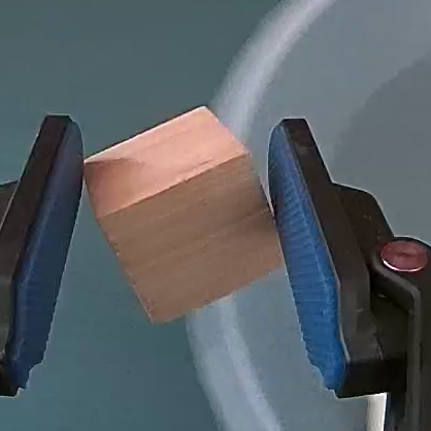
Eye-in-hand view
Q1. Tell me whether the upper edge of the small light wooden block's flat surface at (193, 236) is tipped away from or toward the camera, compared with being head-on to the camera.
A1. toward

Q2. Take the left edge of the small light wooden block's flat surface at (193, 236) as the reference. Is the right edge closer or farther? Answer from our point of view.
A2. farther

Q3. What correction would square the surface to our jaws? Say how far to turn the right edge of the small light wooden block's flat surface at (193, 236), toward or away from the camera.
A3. turn it 16° toward the camera

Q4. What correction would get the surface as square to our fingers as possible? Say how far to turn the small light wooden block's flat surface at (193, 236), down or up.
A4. turn it 11° down

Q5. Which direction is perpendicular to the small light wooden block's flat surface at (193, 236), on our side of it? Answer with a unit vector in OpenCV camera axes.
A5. [0.34, 0.42, -0.84]

